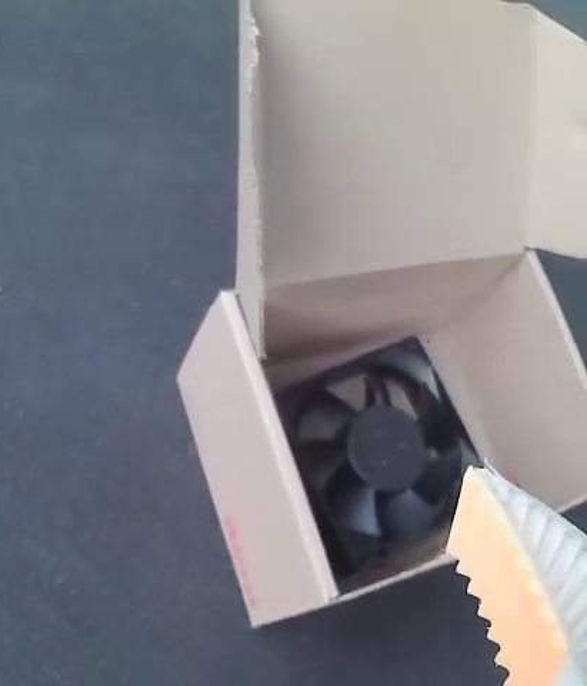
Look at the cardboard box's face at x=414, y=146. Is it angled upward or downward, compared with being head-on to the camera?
Downward

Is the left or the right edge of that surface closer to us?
The left edge

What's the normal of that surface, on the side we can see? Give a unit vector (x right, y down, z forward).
(0.45, 0.43, -0.78)

